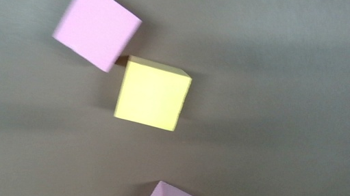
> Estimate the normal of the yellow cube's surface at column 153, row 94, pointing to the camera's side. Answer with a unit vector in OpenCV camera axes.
x=0.13, y=0.25, z=-0.96
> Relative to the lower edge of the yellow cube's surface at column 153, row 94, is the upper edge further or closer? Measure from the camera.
closer
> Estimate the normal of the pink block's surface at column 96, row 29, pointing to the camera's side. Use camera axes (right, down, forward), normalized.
x=0.12, y=0.28, z=-0.95
